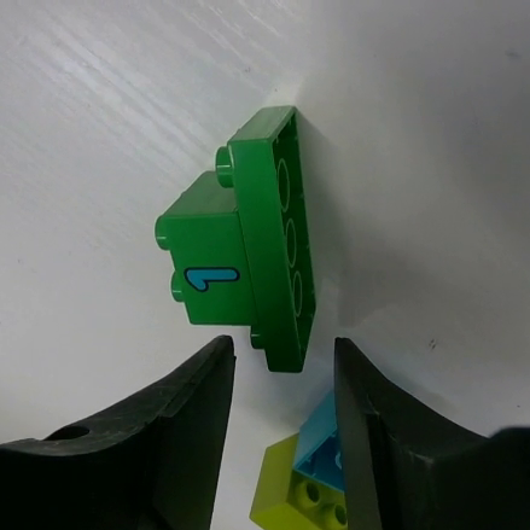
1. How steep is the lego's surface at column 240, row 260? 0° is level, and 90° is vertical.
3 degrees
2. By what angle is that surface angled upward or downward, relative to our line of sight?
30 degrees downward
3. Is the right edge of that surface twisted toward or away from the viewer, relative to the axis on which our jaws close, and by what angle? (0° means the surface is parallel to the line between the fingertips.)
11 degrees toward the viewer
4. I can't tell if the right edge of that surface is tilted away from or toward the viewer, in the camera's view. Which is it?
toward the viewer
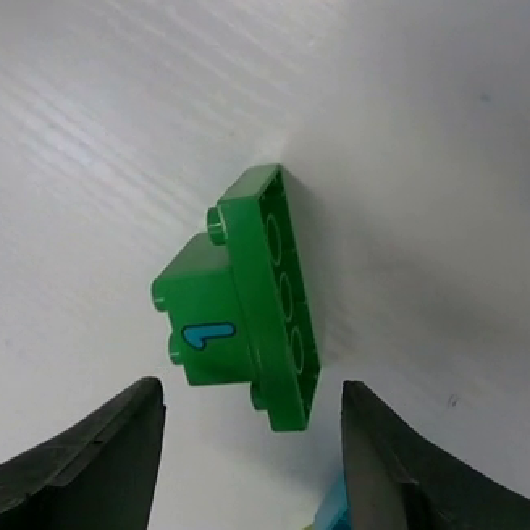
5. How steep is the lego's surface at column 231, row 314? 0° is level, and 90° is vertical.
4 degrees
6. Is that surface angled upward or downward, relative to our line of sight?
downward
